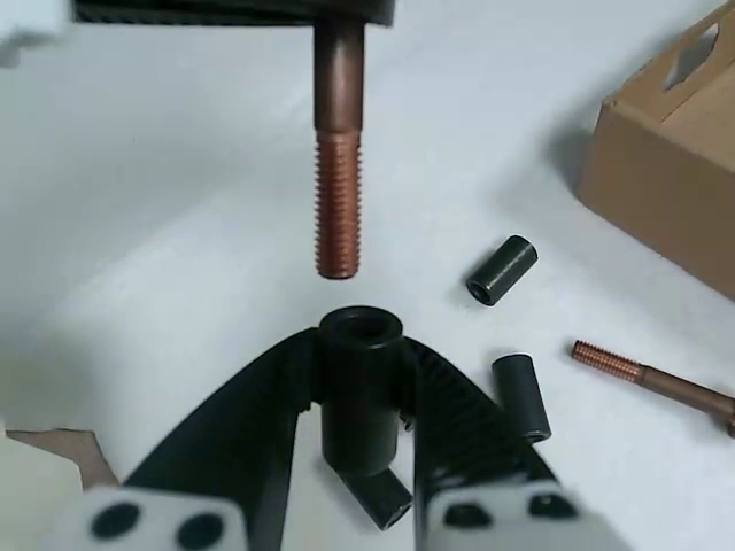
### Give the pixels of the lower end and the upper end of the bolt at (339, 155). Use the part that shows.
(338, 278) and (341, 17)

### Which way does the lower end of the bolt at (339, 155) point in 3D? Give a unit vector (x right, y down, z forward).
x=-0.03, y=0.94, z=0.35

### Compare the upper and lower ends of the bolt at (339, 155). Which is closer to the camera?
the upper end

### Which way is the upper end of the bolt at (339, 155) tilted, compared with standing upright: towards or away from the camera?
away from the camera

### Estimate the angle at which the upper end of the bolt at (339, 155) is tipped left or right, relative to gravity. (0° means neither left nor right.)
16 degrees right

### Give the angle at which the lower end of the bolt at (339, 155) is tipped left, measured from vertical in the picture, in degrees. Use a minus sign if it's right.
1

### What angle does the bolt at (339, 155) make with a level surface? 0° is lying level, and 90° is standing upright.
52 degrees

